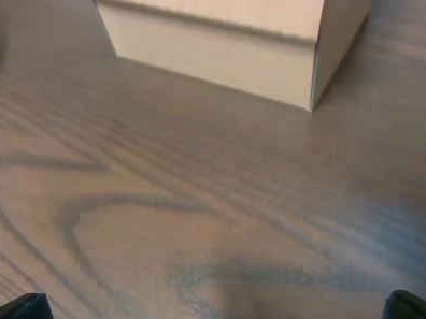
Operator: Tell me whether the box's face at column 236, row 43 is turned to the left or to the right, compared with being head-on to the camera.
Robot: To the left.
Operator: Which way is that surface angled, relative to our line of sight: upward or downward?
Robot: Downward.
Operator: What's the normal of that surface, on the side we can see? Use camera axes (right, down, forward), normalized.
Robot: (-0.50, 0.77, -0.40)
